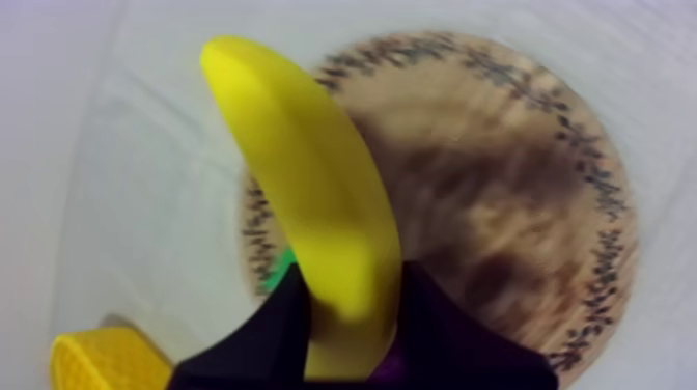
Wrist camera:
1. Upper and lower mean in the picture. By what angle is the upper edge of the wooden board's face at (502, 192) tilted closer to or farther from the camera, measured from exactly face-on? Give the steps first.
Normal (right, down, forward): x=-0.37, y=0.12, z=-0.92
Result: 6 degrees closer to the camera
